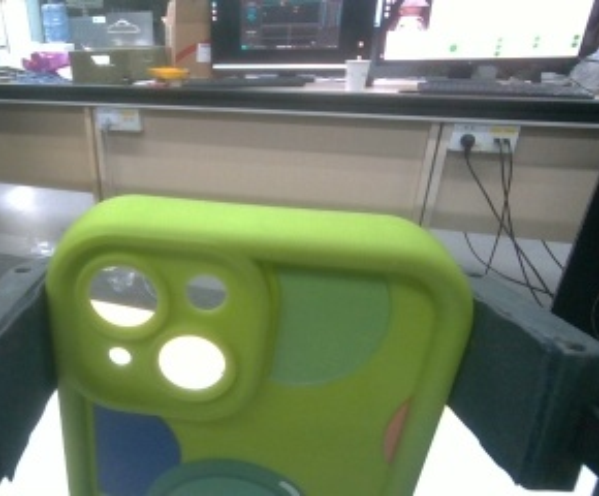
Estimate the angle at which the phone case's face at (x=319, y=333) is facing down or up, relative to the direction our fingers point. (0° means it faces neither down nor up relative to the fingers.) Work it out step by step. Normal (right, down, forward): (0.13, 0.32, -0.94)
Fingers: (-0.21, -0.31, 0.93)
Result: 1 degree down
